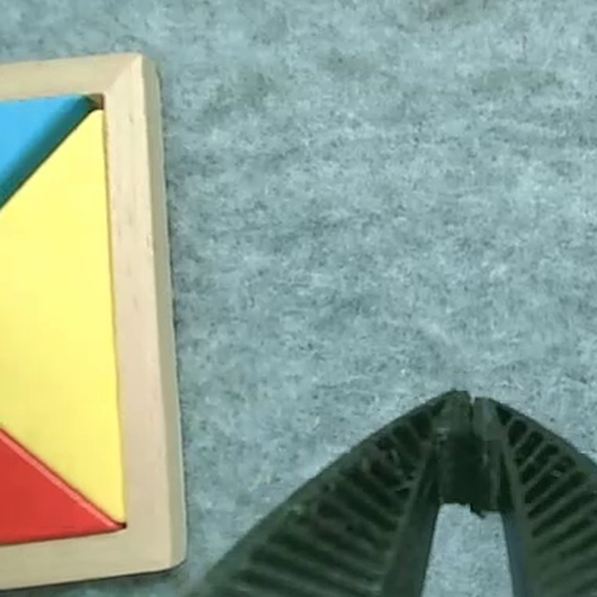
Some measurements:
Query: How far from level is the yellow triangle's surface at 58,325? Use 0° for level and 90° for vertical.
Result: 2 degrees
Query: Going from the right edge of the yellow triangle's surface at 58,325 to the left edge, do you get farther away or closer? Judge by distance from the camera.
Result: farther away
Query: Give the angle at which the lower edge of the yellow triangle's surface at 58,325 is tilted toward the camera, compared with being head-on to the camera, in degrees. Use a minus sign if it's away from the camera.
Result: 4
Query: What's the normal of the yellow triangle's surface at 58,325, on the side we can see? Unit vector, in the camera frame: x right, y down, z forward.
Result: (-0.23, -0.10, -0.97)
